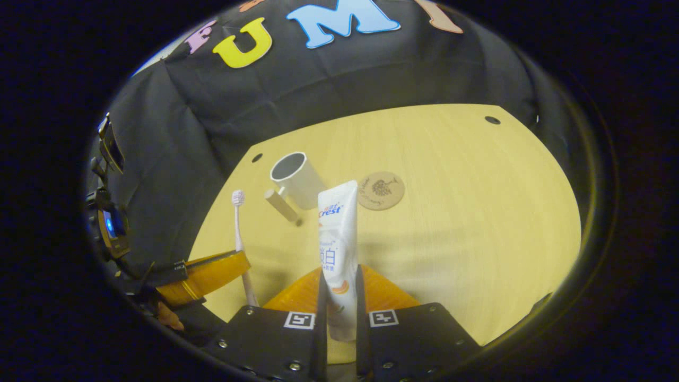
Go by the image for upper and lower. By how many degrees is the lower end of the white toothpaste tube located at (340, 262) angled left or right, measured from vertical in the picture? 3° right
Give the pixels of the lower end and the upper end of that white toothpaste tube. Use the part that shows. (344, 341) and (337, 180)
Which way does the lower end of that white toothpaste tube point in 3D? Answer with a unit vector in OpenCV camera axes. (0.04, 0.96, -0.28)
